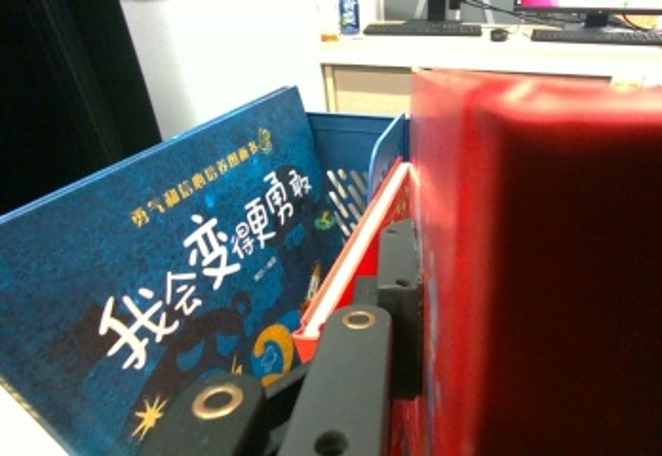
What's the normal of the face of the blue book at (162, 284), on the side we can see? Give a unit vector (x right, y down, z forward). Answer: [0.87, 0.00, -0.50]
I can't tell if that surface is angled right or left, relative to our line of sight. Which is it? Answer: right
